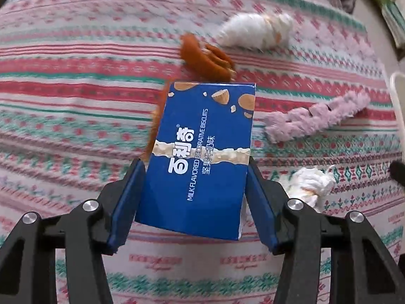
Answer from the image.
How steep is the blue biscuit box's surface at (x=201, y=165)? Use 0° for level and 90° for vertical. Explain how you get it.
Normal (right, down, forward): x=-0.17, y=-0.33, z=-0.93
Up: x=0.14, y=-0.17, z=-0.98
Result: 20°
